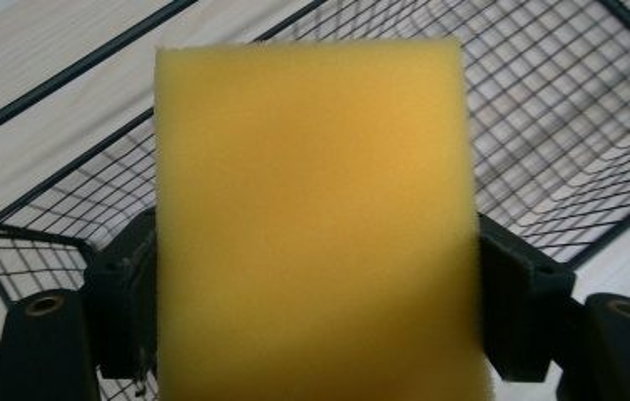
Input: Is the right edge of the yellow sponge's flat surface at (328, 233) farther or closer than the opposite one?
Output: farther
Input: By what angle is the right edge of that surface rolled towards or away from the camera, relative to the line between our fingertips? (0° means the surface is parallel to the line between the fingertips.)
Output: 1 degree away
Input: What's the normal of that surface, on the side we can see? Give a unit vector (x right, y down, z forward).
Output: [0.13, -0.04, -0.99]
